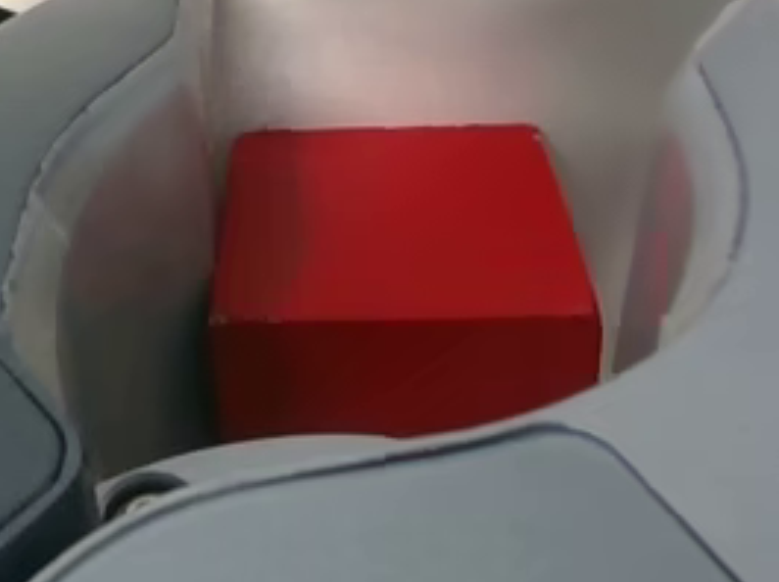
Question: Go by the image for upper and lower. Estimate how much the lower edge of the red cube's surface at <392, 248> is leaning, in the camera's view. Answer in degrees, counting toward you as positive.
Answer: 54

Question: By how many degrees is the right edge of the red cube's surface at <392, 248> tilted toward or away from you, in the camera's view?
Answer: 3° away from me.

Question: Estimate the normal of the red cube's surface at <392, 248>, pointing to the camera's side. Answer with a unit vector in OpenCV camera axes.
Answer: (0.03, -0.79, -0.61)

